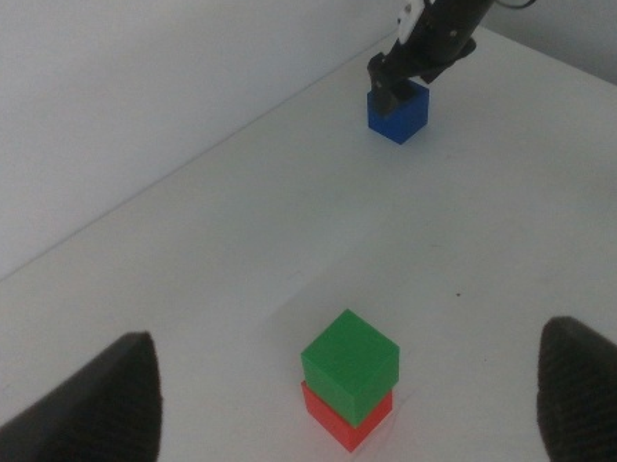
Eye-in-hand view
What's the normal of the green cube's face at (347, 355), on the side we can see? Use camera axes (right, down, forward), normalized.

[-0.08, -0.53, -0.84]

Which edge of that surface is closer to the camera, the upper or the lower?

the lower edge

